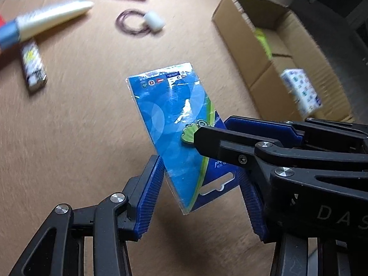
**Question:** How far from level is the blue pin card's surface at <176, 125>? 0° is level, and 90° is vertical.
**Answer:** 8°

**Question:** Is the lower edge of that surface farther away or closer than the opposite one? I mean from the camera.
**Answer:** closer

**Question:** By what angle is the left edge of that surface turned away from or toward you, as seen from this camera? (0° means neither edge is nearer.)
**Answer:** toward me by 9°

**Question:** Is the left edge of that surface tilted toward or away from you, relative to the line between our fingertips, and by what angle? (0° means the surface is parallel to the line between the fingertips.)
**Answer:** toward me by 14°

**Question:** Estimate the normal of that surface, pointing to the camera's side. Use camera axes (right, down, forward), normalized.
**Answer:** [0.18, -0.28, -0.94]

